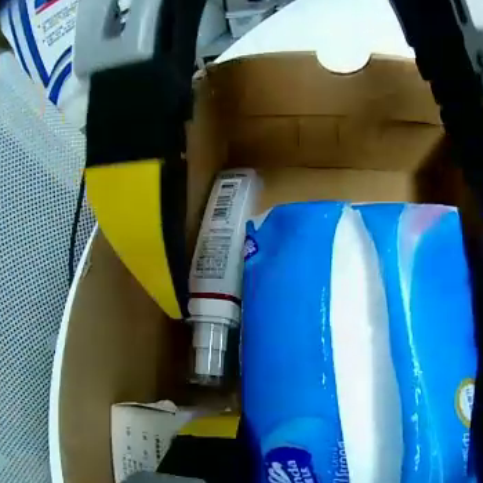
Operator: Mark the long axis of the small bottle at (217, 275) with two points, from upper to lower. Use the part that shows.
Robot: (240, 167) and (209, 385)
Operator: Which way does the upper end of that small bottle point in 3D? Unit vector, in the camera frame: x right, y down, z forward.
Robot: (0.13, -0.89, 0.44)
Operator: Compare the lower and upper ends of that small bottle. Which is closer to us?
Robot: lower
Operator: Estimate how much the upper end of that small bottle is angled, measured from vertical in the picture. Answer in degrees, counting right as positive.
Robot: 8
